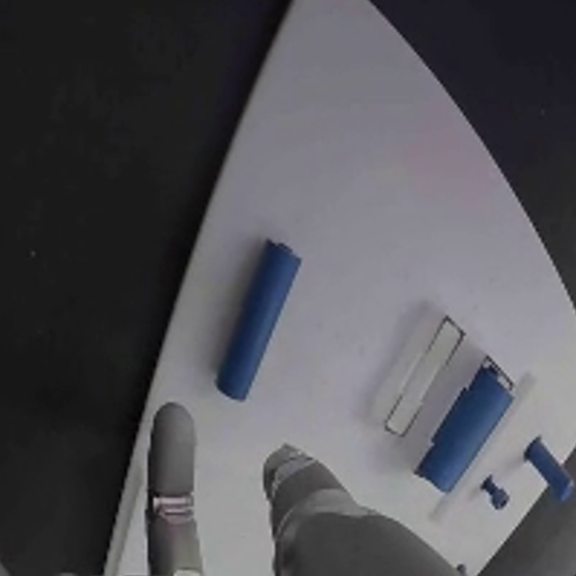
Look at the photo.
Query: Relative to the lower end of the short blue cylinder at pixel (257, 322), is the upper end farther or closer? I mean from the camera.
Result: closer
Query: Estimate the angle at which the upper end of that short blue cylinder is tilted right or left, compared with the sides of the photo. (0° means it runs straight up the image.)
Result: 21° right
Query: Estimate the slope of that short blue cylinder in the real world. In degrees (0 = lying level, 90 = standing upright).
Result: 0°
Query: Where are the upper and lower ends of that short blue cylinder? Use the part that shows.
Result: (286, 246) and (229, 396)
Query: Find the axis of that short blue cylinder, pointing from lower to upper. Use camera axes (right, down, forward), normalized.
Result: (0.44, -0.89, -0.12)
